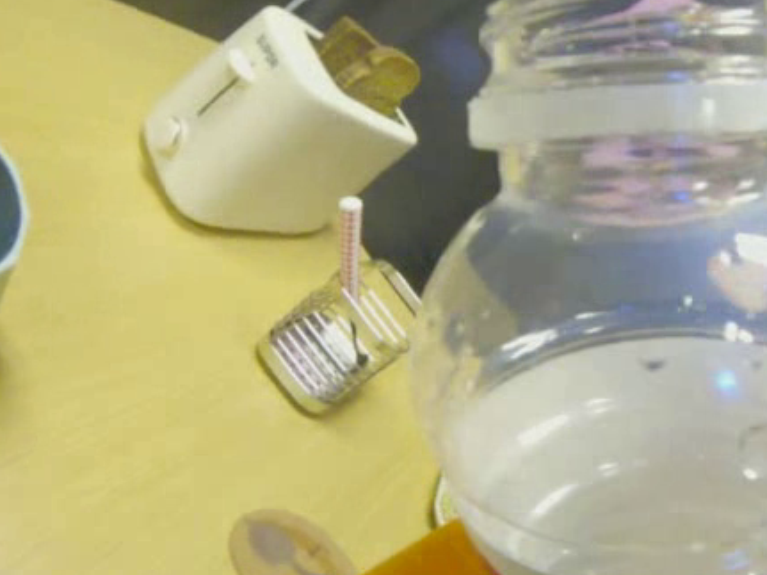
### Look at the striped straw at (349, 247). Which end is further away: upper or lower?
the lower end

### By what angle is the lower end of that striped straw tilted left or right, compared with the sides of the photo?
1° left

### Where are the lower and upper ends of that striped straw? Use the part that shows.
(350, 298) and (351, 196)

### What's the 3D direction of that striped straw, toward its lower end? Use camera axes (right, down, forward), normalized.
(-0.02, 0.78, 0.62)

